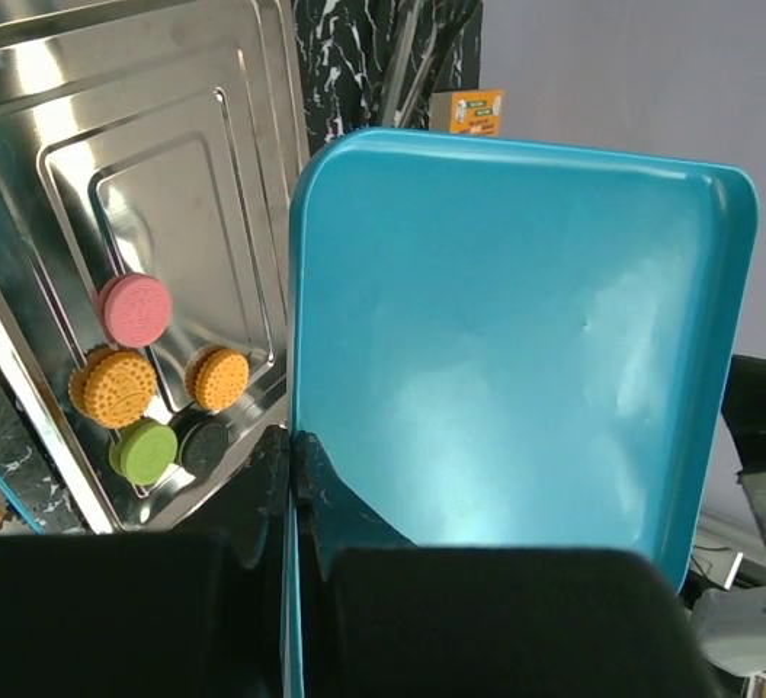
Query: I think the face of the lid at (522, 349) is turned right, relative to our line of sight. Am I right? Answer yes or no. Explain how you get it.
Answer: Normal (right, down, forward): x=0.50, y=0.22, z=-0.84
Result: yes
